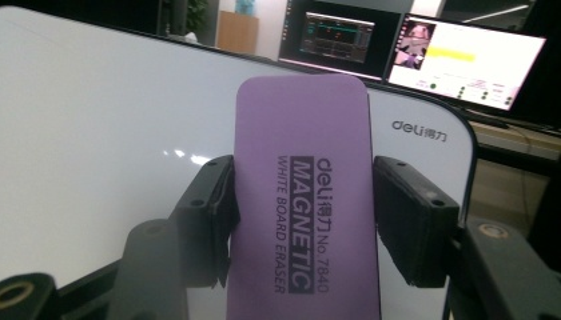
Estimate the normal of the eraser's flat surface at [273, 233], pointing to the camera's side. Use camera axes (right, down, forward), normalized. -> [0.09, -0.11, -0.99]
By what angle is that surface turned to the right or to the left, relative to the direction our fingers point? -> 5° to the right
